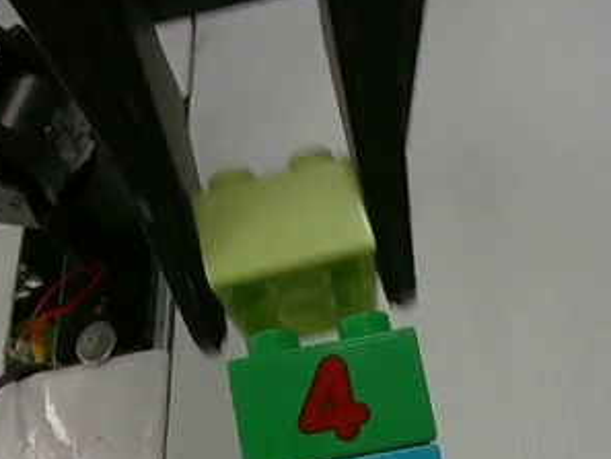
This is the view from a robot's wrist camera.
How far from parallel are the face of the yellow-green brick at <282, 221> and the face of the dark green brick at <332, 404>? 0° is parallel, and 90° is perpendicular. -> 4°.
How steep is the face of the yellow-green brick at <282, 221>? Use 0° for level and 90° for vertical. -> 21°.
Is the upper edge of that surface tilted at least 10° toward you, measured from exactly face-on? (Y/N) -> N
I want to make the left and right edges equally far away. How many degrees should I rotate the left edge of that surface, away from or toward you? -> Turn it toward me by 8°.
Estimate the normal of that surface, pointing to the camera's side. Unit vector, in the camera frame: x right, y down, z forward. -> [-0.11, -0.37, -0.92]
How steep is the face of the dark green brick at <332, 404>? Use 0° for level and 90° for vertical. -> 25°.
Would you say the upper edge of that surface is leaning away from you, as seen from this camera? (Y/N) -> Y
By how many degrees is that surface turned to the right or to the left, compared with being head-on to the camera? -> Left by 1°.
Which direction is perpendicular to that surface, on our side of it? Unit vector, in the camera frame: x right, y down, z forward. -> [-0.05, -0.35, -0.93]
